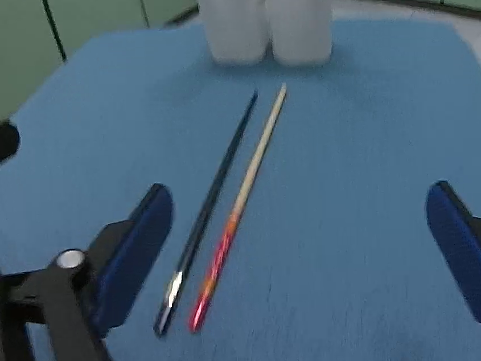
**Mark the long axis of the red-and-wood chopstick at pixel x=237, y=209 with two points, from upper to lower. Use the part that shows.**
x=285, y=84 and x=192, y=332

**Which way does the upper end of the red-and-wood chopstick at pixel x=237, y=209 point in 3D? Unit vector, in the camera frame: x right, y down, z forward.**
[0.30, -0.74, 0.60]

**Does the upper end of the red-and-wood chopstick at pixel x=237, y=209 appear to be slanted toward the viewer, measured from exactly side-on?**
No.

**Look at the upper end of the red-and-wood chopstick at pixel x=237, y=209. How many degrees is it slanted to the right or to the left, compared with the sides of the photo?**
21 degrees to the right.

